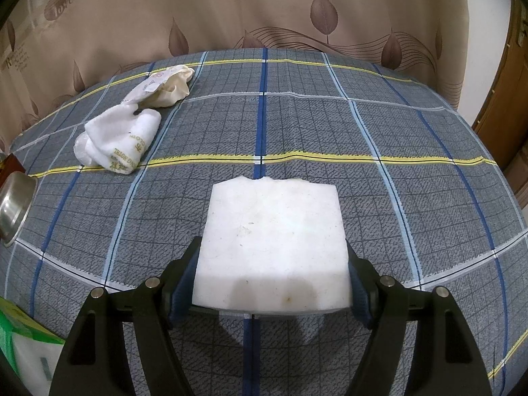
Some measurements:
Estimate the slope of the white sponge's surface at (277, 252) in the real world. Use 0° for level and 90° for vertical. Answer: 2 deg
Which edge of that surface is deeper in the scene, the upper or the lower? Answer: upper
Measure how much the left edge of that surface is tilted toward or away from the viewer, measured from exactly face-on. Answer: toward by 4 deg
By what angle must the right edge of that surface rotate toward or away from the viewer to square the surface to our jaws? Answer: turn it toward the viewer by 1 deg
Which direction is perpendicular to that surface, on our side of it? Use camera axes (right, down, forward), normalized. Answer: x=0.01, y=-0.57, z=-0.82
